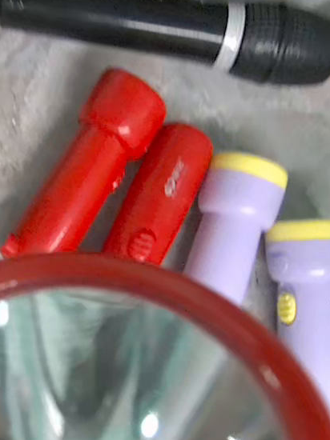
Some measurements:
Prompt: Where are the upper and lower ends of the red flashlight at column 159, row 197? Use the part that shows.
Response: column 193, row 127 and column 127, row 266

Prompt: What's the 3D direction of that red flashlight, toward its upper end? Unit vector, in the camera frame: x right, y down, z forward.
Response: (0.43, -0.88, 0.22)

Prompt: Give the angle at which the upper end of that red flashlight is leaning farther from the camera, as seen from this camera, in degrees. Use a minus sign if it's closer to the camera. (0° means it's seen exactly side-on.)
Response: 14

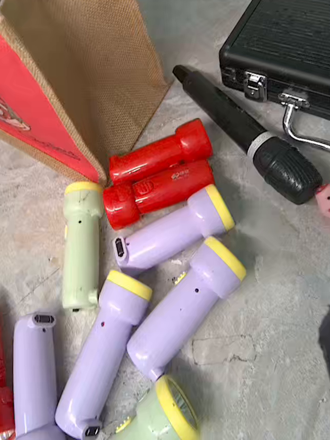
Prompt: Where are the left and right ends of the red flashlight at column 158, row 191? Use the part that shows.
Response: column 106, row 213 and column 210, row 168

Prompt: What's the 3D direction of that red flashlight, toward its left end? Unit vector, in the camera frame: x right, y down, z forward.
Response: (-0.92, 0.36, 0.12)

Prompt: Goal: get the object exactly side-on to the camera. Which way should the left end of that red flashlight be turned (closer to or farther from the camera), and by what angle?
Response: turn it 6° closer to the camera

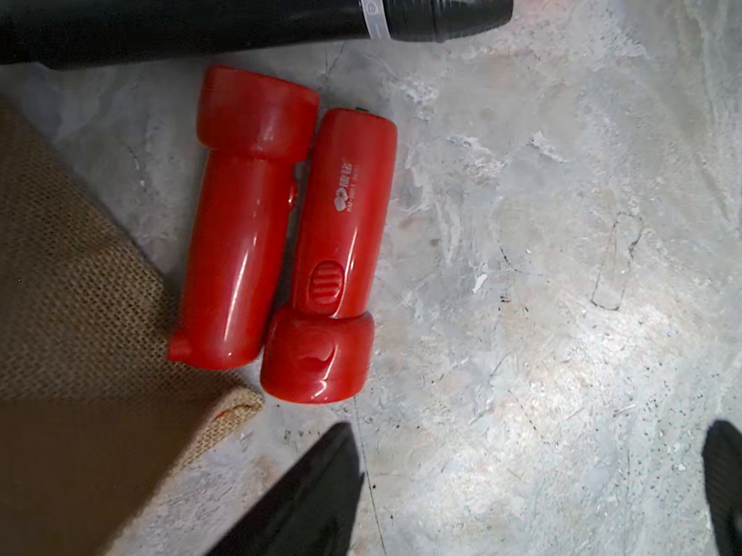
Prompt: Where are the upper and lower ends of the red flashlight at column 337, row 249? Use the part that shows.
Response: column 361, row 111 and column 310, row 403

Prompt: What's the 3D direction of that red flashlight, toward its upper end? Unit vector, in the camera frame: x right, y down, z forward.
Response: (0.14, -0.98, -0.17)

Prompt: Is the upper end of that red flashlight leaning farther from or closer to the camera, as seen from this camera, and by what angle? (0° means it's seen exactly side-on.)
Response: 7° closer

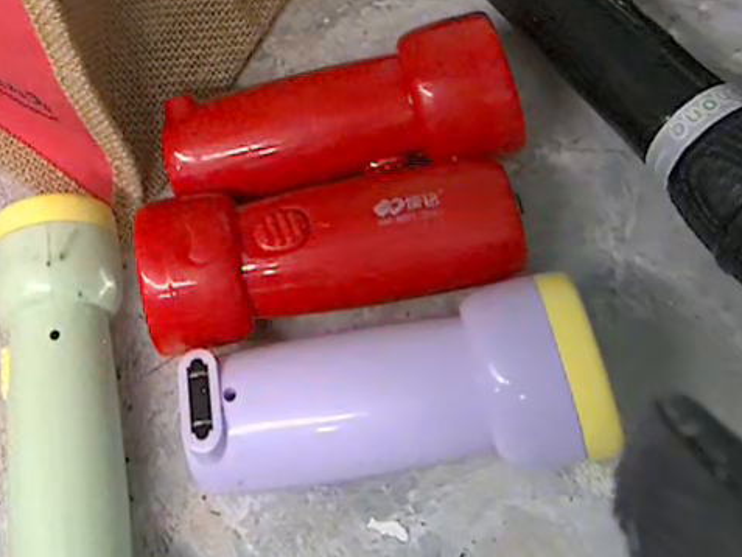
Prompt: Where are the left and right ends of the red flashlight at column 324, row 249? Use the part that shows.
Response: column 139, row 290 and column 519, row 205

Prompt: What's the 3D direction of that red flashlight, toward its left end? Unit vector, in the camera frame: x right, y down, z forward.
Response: (-0.97, 0.24, -0.03)

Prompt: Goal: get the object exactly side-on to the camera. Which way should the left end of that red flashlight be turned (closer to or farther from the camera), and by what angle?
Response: 0°

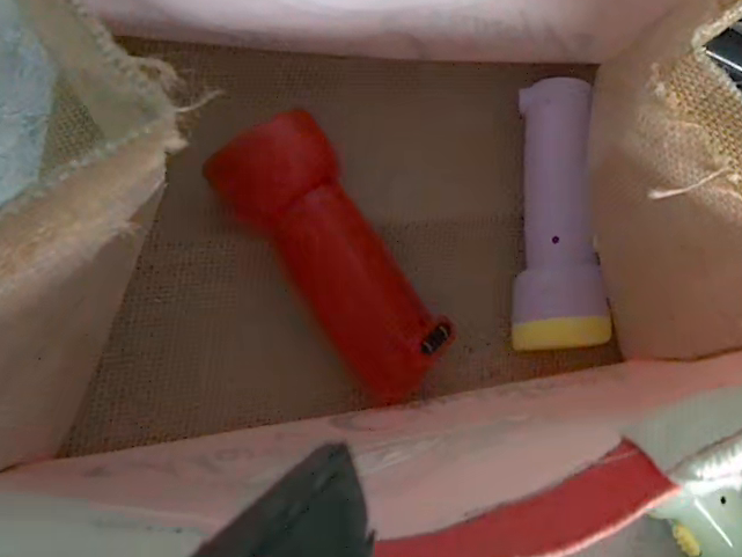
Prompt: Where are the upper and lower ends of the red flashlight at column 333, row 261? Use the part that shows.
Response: column 250, row 127 and column 416, row 394

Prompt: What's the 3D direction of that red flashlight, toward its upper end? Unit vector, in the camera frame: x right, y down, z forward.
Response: (-0.55, -0.83, 0.03)

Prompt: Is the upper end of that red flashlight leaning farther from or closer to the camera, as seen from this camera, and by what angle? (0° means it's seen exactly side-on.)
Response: 4° farther

